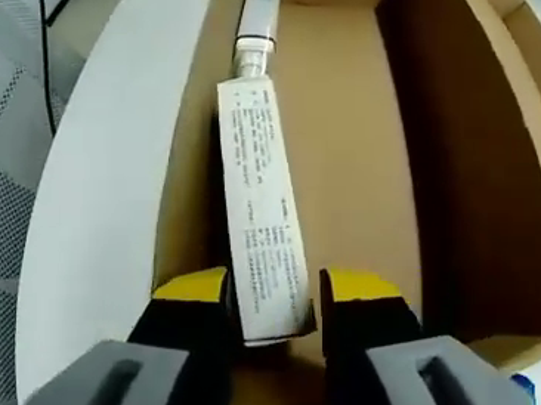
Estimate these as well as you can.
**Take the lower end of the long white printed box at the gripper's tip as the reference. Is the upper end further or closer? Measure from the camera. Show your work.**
Ends: upper <245, 77>; lower <280, 341>
Axis, lower to upper (right, down, forward): x=-0.13, y=-0.95, z=0.29
Result: Further

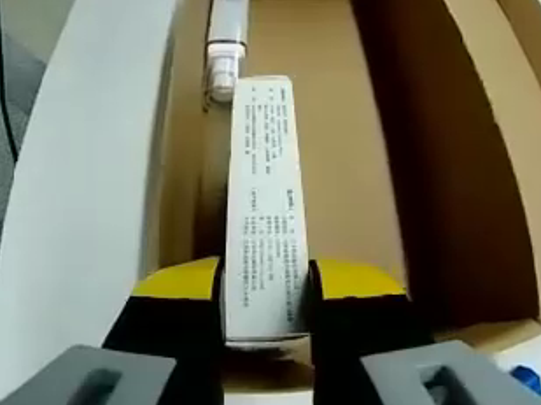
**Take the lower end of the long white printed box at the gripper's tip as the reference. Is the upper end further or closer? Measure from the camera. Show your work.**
Ends: upper <261, 77>; lower <267, 344>
Axis, lower to upper (right, down, forward): x=-0.03, y=-0.89, z=0.46
Result: Further

